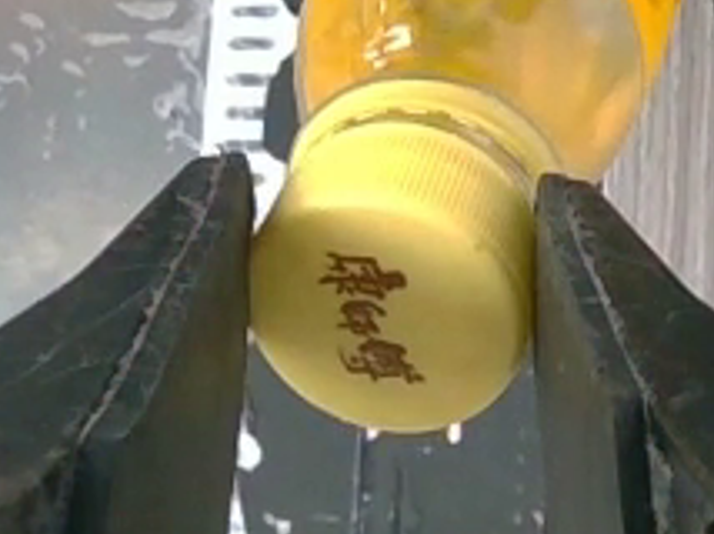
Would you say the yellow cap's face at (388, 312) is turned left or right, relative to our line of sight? left
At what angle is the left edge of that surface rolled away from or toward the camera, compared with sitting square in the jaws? 9 deg away
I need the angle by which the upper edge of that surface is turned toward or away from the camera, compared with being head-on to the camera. 42 deg toward
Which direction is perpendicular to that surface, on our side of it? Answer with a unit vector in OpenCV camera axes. [-0.19, 0.63, -0.75]
